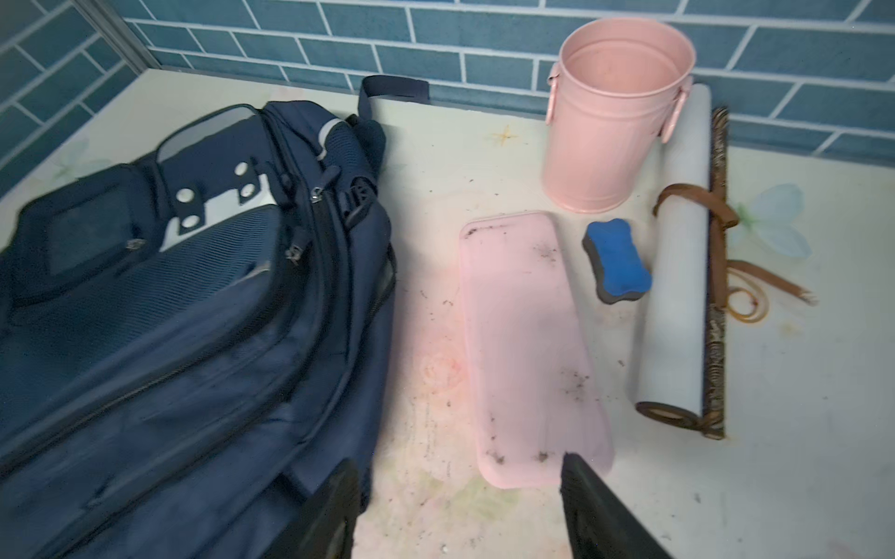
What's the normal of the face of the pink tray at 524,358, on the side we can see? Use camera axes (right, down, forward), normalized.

x=-0.14, y=-0.48, z=-0.87

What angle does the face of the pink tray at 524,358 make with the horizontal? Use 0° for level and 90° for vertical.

1°.

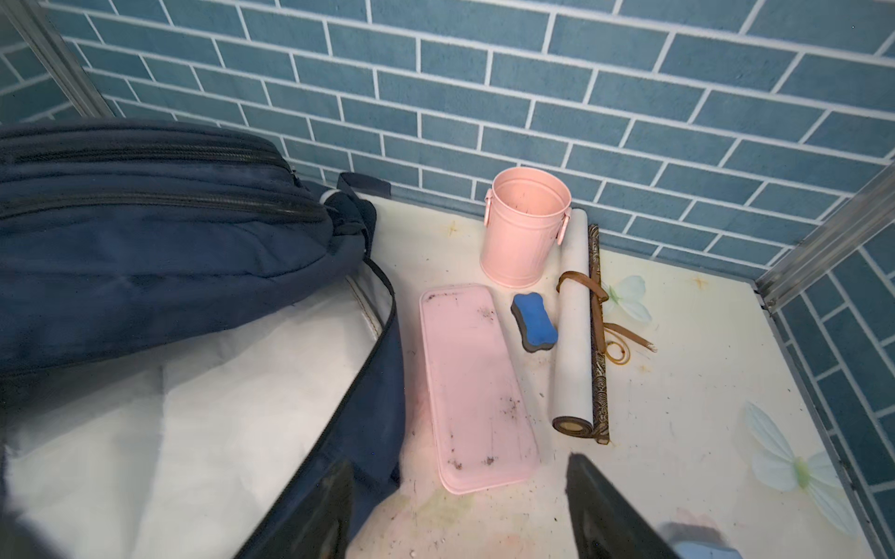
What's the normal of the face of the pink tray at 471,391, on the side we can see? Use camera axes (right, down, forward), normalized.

x=0.04, y=-0.66, z=-0.75

